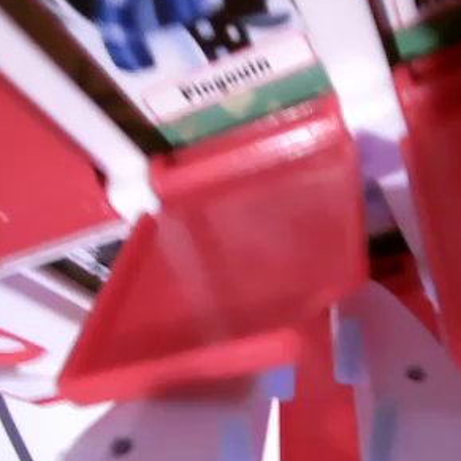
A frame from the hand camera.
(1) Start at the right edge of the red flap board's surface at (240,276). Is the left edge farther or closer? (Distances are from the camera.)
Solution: farther
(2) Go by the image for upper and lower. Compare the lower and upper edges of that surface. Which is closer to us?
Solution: the lower edge
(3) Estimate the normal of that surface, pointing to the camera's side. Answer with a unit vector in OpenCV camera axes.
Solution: [-0.41, -0.69, -0.60]
